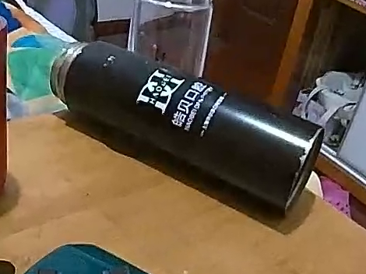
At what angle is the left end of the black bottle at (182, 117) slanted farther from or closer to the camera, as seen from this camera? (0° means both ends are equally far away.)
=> farther by 25°
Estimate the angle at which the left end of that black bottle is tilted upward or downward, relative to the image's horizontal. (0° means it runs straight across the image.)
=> up by 25°
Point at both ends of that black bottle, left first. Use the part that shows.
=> (54, 60) and (308, 178)
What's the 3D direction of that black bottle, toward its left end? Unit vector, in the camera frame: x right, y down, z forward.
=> (-0.84, -0.40, 0.37)
